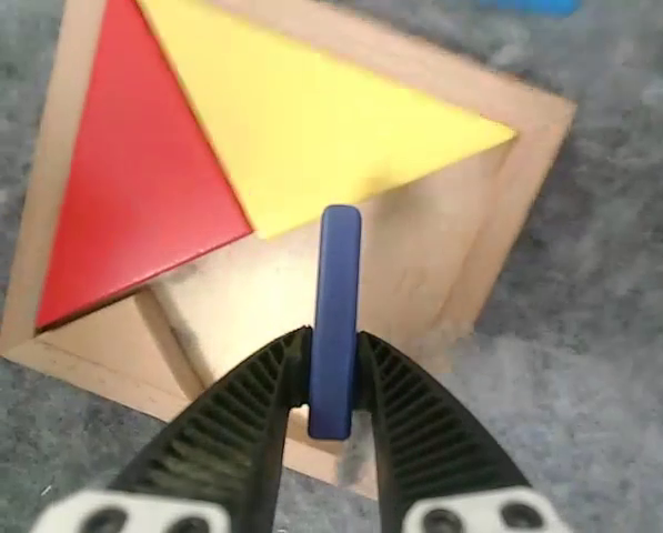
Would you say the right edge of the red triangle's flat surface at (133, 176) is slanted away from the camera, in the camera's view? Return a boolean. False
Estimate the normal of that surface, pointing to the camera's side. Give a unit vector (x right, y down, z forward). [-0.27, 0.16, -0.95]
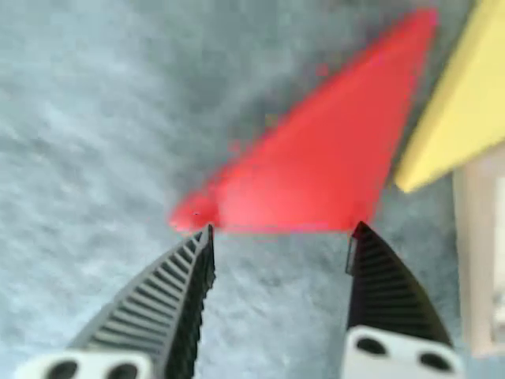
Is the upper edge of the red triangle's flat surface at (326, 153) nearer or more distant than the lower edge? Nearer
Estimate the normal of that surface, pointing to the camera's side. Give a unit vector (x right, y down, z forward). [0.02, 0.59, -0.81]
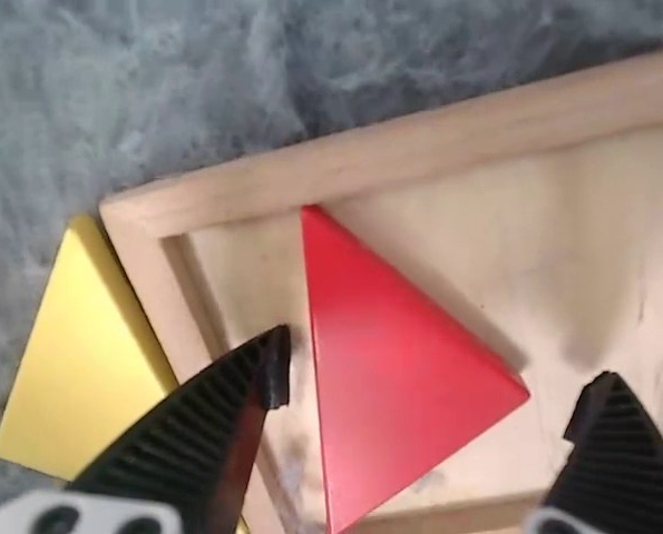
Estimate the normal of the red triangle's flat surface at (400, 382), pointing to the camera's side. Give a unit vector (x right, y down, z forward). [0.00, 0.45, -0.89]
